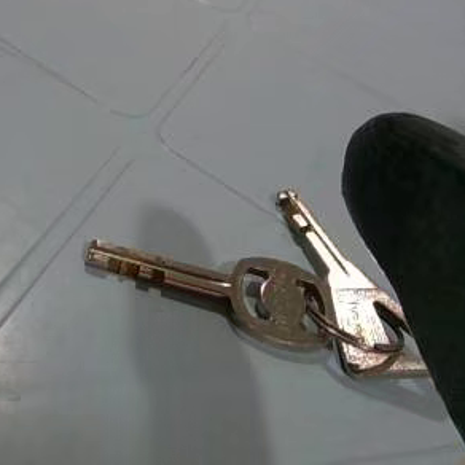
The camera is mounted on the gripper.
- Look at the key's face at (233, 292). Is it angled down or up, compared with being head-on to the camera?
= Up.
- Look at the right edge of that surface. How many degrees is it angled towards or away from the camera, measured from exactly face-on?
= 23° away.
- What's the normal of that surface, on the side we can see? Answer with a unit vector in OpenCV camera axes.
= (0.34, -0.57, -0.75)
